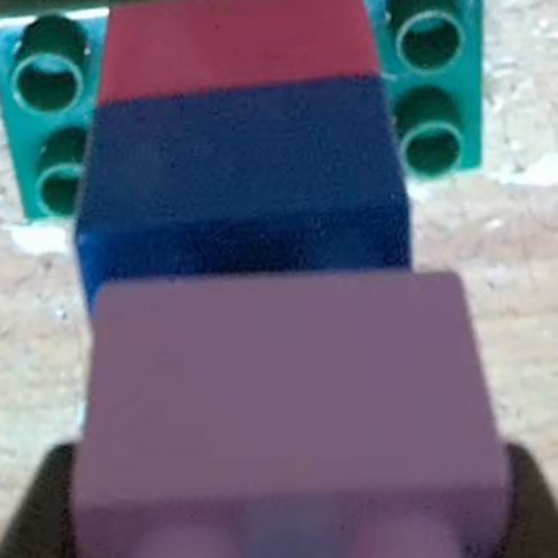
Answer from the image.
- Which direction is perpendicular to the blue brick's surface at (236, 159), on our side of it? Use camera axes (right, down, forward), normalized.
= [-0.06, -0.70, -0.71]
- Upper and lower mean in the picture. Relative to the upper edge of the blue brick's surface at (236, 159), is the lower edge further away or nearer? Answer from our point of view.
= nearer
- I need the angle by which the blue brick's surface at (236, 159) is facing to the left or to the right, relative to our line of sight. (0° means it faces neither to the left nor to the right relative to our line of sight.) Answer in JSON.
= {"direction": "left", "degrees": 7}
